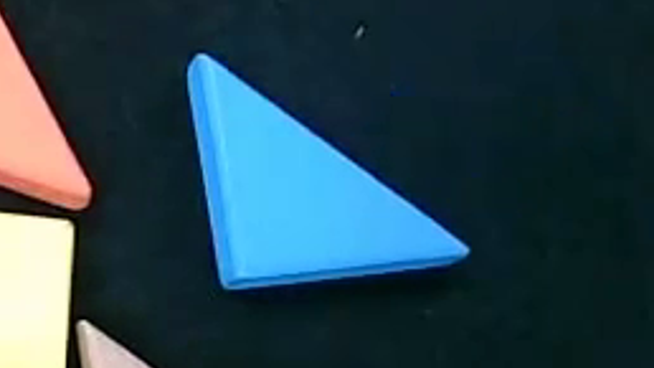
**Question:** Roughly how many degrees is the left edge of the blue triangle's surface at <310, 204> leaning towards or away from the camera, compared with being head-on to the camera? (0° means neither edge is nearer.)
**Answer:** 21 deg towards

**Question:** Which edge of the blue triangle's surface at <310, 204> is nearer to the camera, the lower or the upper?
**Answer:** lower

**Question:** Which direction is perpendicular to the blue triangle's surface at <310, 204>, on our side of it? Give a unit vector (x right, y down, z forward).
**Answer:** (0.36, -0.29, -0.89)

